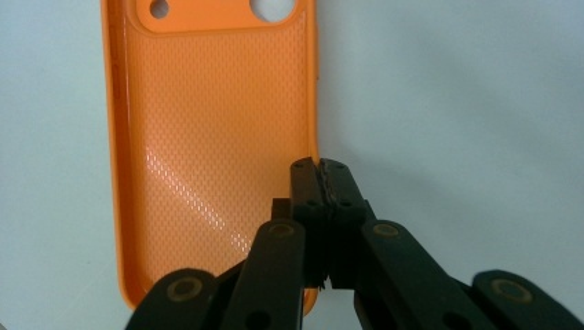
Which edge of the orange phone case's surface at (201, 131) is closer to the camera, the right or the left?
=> right
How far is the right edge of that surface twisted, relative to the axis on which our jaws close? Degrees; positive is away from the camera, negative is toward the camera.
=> -6
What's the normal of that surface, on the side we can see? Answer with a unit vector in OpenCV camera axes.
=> (-0.09, 0.15, -0.98)
